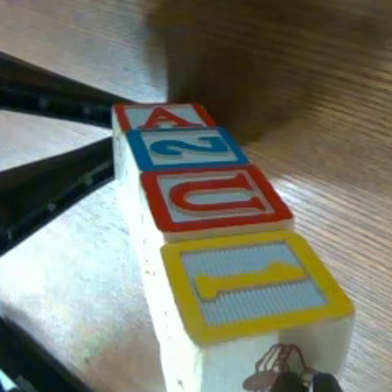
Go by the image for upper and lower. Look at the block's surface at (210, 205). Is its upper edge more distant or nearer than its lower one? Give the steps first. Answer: Normal (right, down, forward): (0.01, -0.88, -0.48)
Result: More distant.
